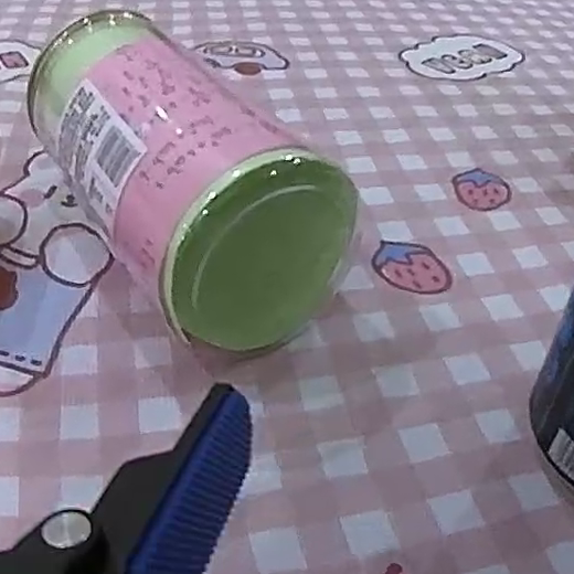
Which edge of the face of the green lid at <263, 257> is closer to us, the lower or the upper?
upper
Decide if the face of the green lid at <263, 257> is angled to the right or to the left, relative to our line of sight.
right
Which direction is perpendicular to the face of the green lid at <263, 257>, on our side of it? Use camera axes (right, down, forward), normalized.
(0.58, 0.51, -0.64)
